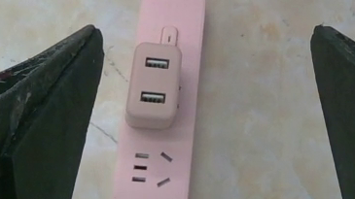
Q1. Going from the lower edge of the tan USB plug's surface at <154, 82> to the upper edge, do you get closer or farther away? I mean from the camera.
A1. Farther away.

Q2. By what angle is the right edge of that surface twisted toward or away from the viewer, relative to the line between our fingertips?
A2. Away by 8°.

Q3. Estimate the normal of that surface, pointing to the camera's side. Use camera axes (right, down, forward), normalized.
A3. x=0.06, y=-0.16, z=-0.99

